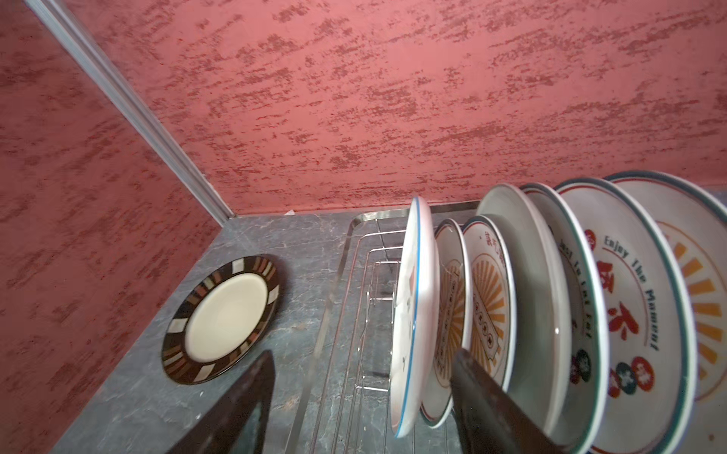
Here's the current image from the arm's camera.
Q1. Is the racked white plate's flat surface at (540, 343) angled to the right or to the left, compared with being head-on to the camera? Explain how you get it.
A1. Normal (right, down, forward): (-1.00, -0.07, -0.06)
Result: Left

